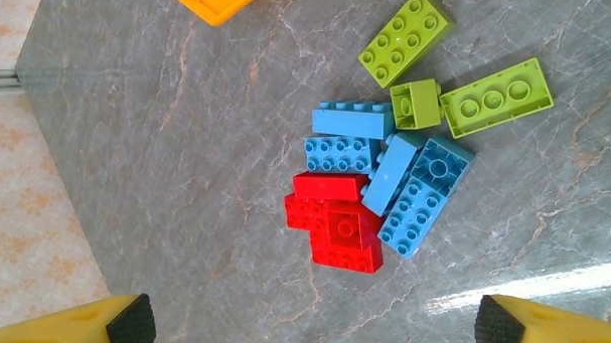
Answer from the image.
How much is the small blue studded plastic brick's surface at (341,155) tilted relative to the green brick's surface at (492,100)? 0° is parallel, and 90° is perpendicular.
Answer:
2°.
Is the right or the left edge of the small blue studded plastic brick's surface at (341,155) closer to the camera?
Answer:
Right.
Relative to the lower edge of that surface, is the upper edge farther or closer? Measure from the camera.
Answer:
Closer.
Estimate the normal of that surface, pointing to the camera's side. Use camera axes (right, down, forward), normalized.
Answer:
x=-0.61, y=0.23, z=-0.76
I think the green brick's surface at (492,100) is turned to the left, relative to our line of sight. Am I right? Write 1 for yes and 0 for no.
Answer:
1
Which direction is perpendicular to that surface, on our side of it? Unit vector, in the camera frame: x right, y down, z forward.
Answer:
x=-0.62, y=0.19, z=-0.76
